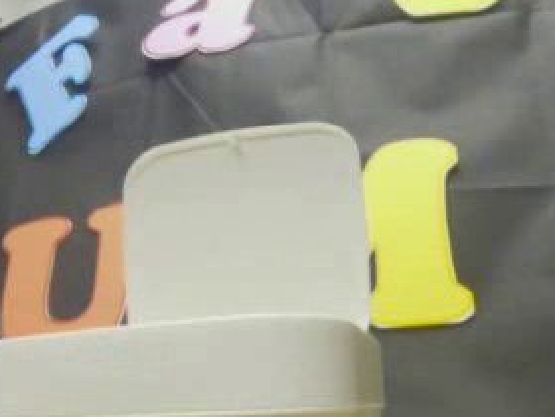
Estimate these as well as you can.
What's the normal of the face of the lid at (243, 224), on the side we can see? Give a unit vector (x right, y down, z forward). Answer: x=-0.28, y=-0.23, z=-0.93
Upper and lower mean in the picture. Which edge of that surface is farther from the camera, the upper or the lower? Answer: upper
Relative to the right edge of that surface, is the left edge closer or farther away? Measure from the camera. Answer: farther away
